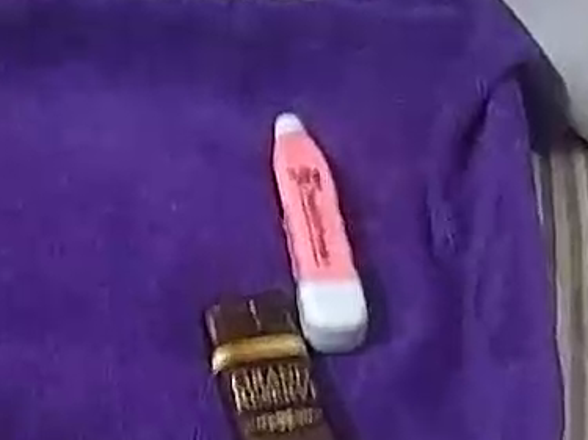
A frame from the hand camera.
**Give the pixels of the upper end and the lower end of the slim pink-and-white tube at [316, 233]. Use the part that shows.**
[288, 113] and [342, 353]

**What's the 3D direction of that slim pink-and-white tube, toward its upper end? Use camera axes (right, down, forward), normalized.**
[-0.13, -0.66, 0.74]

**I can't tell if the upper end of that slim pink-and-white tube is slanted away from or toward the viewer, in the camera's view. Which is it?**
away

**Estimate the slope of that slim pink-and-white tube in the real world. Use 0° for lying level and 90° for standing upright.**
1 deg

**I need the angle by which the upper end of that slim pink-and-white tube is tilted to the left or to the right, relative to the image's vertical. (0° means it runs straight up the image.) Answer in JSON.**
{"direction": "left", "degrees": 13}

